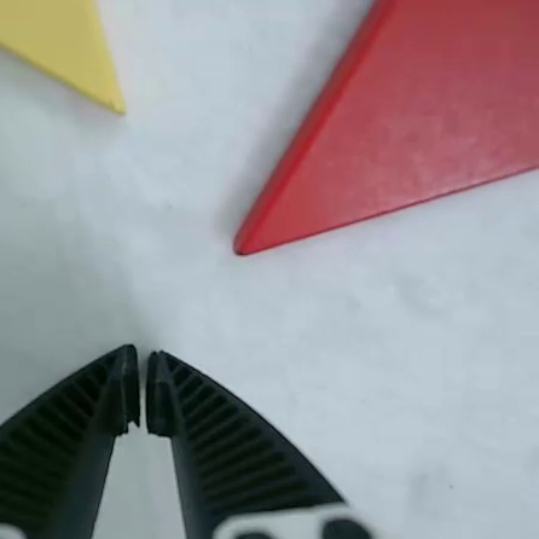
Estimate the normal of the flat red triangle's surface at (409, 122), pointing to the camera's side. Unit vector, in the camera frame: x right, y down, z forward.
[0.16, 0.30, -0.94]

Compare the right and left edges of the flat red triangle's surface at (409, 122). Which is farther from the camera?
right

